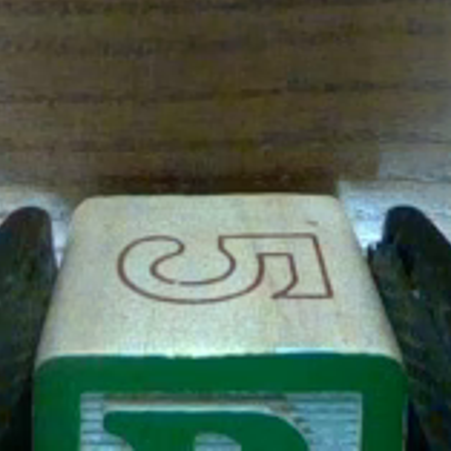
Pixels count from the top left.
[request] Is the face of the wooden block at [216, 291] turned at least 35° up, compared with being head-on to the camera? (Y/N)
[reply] Y
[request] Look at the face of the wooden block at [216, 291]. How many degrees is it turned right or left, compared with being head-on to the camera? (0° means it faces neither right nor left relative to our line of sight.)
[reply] Left by 2°.
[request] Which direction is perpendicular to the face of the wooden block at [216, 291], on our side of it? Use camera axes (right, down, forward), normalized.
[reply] x=-0.02, y=-0.88, z=-0.48
